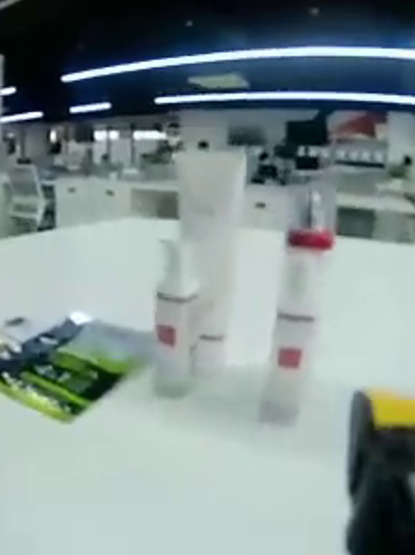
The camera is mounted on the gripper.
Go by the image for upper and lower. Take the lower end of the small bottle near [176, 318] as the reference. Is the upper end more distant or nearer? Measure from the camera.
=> Nearer
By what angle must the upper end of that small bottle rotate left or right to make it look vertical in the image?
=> Turn it 3 deg left
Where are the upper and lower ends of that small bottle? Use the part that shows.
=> [179, 240] and [172, 395]
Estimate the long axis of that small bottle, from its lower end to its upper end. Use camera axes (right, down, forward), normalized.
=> [0.05, -0.97, -0.23]
